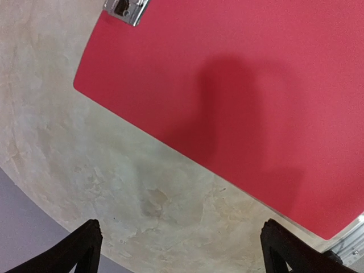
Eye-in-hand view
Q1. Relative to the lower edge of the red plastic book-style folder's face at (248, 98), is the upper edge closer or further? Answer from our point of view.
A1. Closer.

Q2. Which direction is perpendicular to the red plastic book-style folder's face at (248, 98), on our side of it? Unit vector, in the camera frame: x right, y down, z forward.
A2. (-0.18, 0.39, -0.90)

